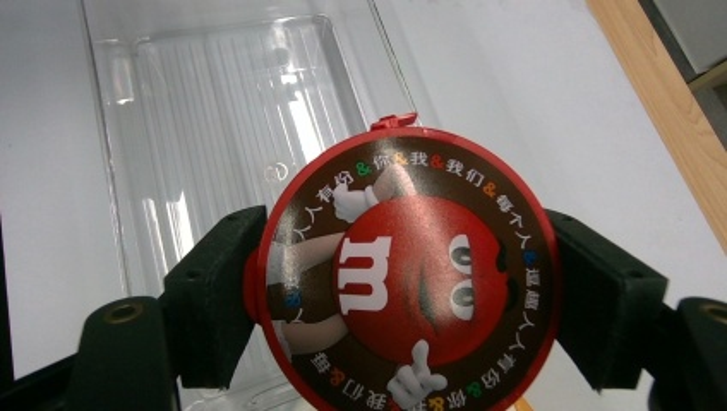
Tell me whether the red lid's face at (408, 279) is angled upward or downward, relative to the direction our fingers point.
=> Up
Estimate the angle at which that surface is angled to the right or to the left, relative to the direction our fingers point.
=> Right by 2 degrees
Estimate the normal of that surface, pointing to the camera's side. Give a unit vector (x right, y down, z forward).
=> x=0.04, y=-0.04, z=-1.00
